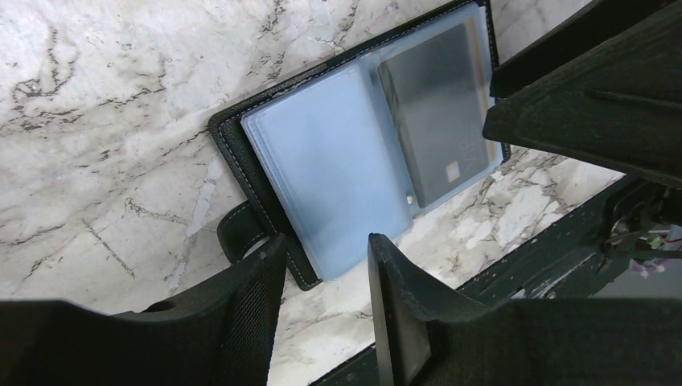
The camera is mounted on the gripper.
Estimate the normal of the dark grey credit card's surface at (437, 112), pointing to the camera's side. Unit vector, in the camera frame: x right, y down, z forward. [0.45, 0.30, -0.84]
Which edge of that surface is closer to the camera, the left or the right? Left.
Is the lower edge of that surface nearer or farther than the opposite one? Farther.
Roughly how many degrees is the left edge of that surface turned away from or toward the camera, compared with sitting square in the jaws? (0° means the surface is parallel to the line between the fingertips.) Toward by 26 degrees.
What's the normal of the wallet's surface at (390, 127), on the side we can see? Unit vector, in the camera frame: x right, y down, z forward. [0.44, 0.29, -0.85]
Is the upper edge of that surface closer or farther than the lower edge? Closer.
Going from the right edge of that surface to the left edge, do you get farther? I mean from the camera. No.
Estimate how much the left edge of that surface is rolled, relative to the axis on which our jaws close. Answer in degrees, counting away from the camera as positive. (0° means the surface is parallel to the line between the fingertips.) -26
